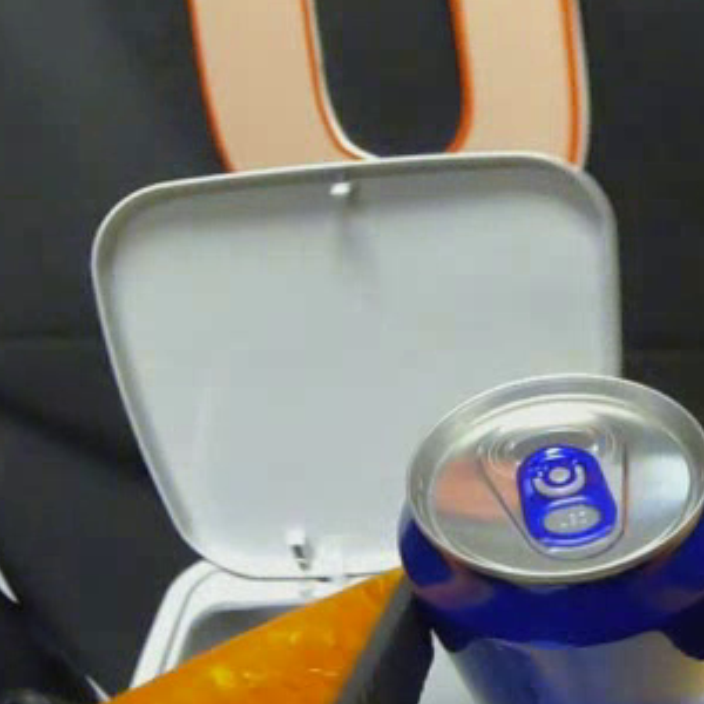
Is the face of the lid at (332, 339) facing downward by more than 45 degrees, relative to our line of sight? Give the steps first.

Normal (right, down, forward): [0.01, 0.42, -0.91]
Result: No.

